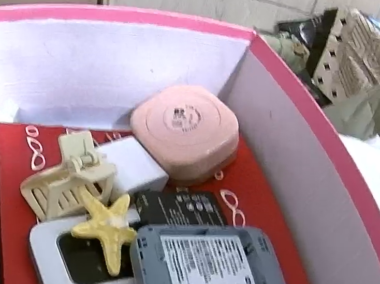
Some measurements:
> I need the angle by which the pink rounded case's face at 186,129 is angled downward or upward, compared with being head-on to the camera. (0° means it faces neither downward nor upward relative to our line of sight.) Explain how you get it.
Normal (right, down, forward): x=-0.05, y=-0.57, z=-0.82
Result: Upward by 37 degrees.
